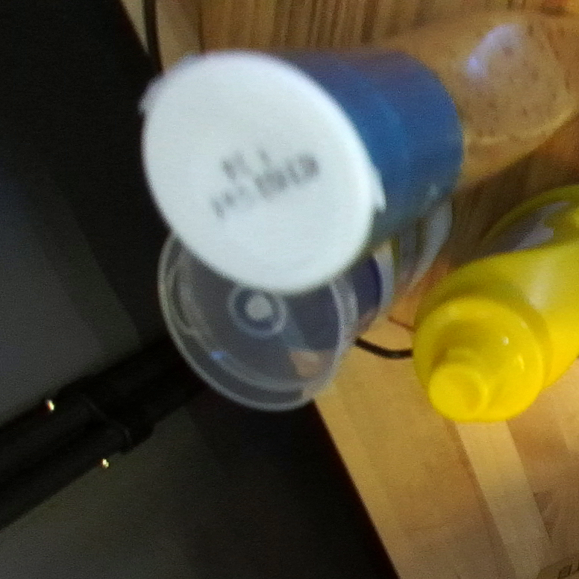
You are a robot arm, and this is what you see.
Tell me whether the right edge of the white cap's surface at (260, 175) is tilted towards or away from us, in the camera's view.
towards
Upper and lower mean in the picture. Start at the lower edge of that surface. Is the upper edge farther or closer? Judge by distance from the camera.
closer
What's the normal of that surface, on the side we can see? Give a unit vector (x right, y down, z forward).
[-0.44, 0.30, -0.85]
